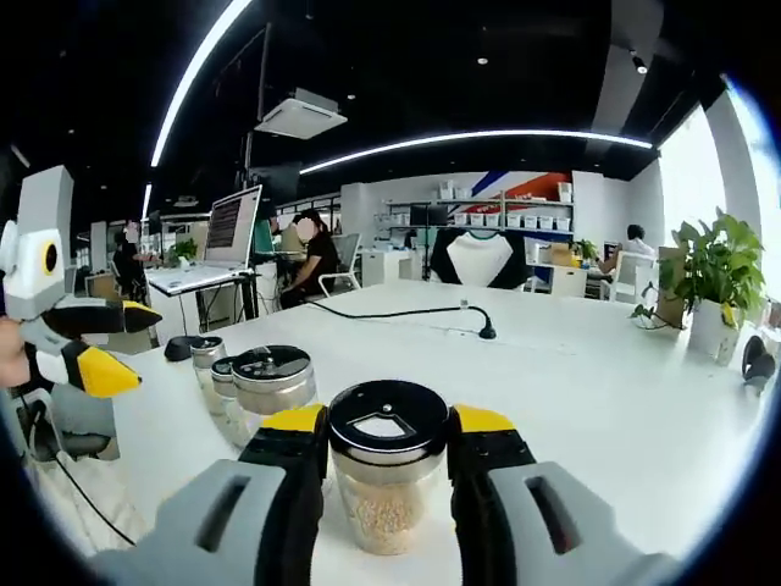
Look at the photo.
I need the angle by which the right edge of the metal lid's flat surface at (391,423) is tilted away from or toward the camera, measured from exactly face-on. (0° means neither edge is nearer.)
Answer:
Away from the camera by 3°
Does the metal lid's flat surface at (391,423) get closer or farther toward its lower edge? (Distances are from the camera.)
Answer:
Closer
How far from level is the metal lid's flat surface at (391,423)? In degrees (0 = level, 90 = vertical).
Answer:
3°
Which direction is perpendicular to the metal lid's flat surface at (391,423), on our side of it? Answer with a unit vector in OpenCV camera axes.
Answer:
[0.04, -0.97, -0.25]
